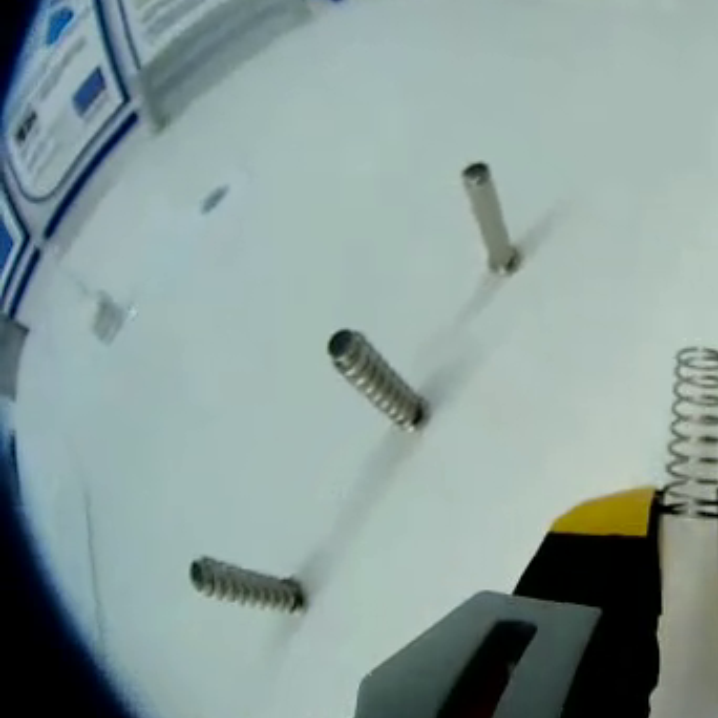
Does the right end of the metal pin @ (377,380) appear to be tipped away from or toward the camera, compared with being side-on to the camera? away from the camera
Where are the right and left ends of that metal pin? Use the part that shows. (423,423) and (334,335)
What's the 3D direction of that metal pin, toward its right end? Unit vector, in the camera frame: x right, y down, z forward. (0.53, 0.49, 0.69)
